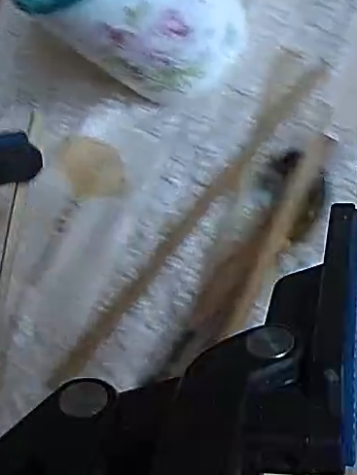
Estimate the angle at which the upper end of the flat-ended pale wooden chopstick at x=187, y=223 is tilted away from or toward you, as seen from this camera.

4 degrees toward me.

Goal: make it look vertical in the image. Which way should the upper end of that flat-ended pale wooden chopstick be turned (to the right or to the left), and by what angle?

Turn it 39 degrees to the left.

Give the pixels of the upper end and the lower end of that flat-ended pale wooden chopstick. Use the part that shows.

x=322, y=60 and x=57, y=386

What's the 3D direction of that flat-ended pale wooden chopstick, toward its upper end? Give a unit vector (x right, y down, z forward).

x=0.63, y=-0.77, z=-0.09

